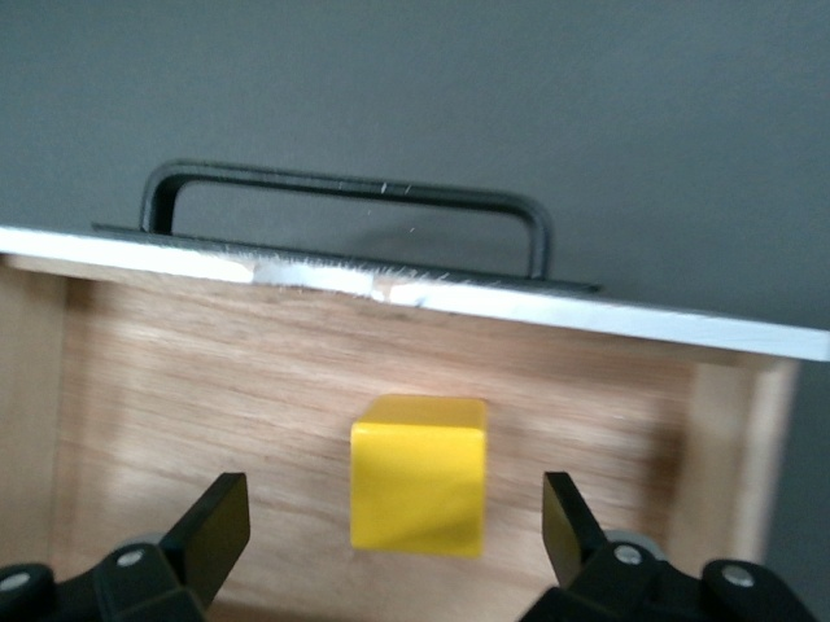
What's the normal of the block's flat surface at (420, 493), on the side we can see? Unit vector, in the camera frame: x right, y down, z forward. [-0.12, 0.06, -0.99]
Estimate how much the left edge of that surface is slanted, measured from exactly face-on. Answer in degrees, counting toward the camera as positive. -7
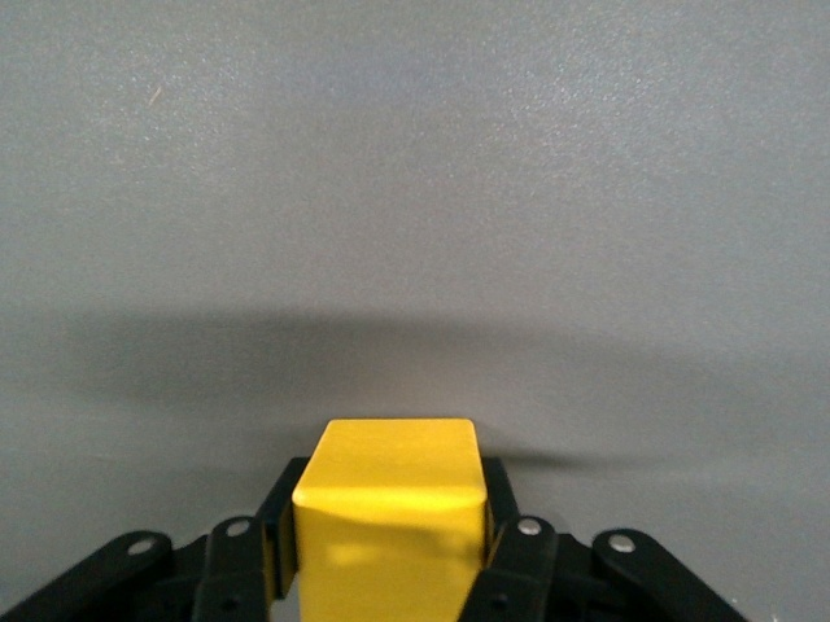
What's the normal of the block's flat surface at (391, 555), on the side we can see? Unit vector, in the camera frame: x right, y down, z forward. [-0.01, 0.17, -0.99]
